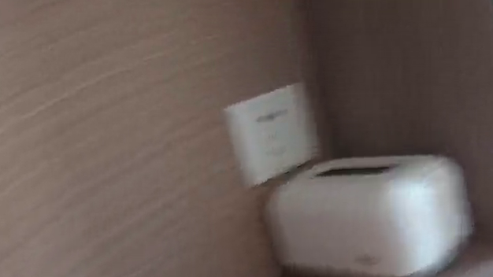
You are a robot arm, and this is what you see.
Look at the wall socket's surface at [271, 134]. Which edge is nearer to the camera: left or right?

The left edge.

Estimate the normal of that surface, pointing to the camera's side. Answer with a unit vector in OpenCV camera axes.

(0.54, -0.10, -0.84)

